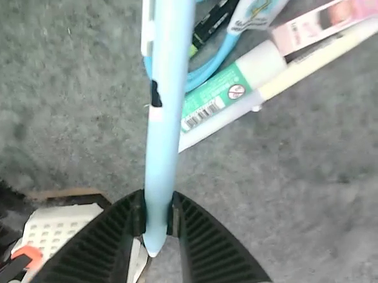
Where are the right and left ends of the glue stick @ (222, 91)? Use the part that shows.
(278, 50) and (173, 127)
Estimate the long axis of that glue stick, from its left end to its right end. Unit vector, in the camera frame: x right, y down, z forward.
(0.79, -0.54, -0.29)
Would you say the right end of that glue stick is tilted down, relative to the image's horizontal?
no
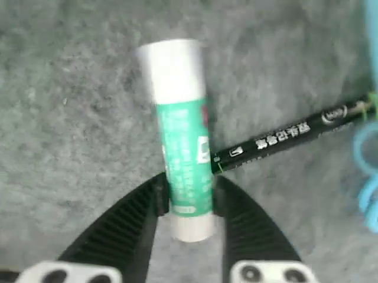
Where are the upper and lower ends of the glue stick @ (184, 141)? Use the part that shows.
(173, 39) and (194, 241)
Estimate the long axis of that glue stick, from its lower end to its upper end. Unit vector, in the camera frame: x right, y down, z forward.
(-0.09, -0.94, -0.33)
